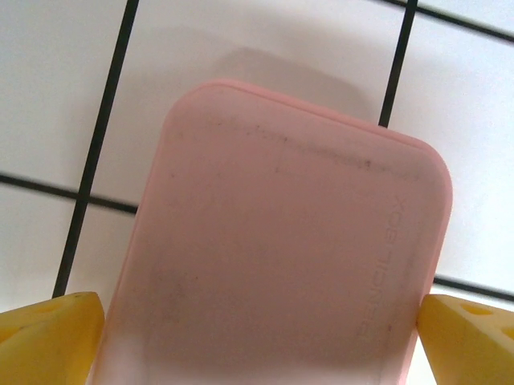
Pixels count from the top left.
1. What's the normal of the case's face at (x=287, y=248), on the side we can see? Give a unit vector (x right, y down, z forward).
x=0.08, y=0.04, z=-1.00
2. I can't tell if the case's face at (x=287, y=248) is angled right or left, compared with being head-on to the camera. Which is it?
Right
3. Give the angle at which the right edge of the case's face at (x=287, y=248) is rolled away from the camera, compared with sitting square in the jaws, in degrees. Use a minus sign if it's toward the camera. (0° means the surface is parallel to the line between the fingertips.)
5
